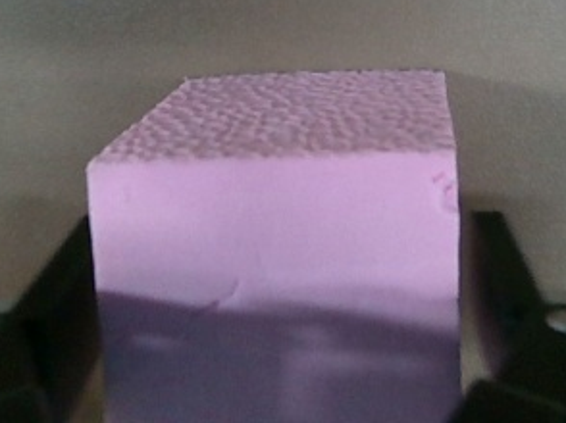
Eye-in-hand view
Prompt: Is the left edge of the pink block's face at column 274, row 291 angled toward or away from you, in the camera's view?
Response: away

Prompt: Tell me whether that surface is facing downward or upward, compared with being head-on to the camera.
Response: down

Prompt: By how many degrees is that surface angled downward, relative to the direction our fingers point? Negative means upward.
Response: -3

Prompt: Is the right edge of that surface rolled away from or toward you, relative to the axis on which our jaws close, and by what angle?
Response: 5° toward

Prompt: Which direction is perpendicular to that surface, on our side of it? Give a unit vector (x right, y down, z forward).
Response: [-0.16, 0.37, -0.92]

